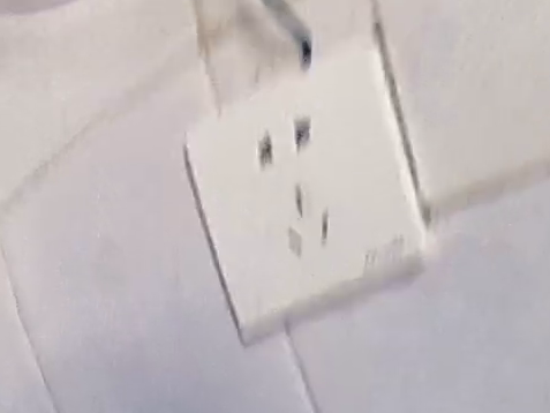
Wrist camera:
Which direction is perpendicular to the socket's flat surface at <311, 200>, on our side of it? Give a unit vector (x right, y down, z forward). [-0.56, 0.10, -0.83]
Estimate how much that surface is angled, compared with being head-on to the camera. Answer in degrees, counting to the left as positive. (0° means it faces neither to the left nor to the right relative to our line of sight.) 32
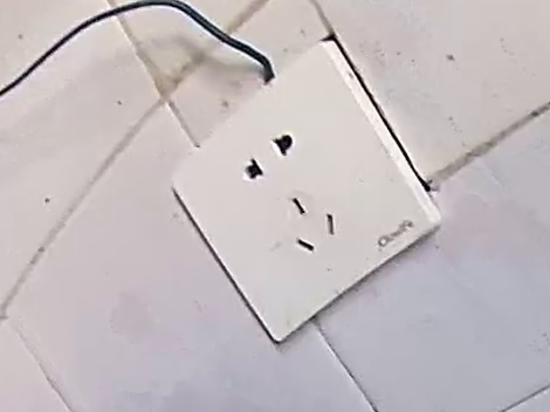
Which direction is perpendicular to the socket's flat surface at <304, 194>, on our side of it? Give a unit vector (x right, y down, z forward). [-0.52, 0.20, -0.83]
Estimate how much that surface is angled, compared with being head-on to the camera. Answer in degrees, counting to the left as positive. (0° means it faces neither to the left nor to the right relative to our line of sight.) 30
